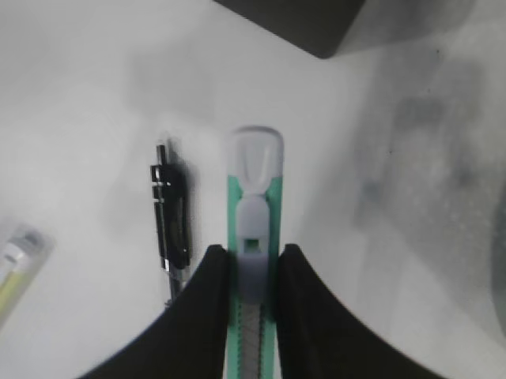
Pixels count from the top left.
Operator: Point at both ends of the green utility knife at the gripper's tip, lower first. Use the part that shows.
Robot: column 253, row 378 and column 252, row 126
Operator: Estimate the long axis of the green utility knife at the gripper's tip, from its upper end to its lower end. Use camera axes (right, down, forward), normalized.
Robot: x=0.00, y=0.99, z=0.12
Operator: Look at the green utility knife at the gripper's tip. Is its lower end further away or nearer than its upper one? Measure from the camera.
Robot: Further away
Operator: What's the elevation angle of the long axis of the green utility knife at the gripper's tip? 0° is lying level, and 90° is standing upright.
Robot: 3 degrees
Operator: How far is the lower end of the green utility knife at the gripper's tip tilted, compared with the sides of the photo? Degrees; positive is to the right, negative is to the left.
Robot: 0
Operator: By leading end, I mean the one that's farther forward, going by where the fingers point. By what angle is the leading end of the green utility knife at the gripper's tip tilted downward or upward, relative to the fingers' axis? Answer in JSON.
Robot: {"direction": "up", "degrees": 70}
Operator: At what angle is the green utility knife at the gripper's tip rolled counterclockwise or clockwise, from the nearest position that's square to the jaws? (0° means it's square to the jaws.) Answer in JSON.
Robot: {"direction": "none", "degrees": 0}
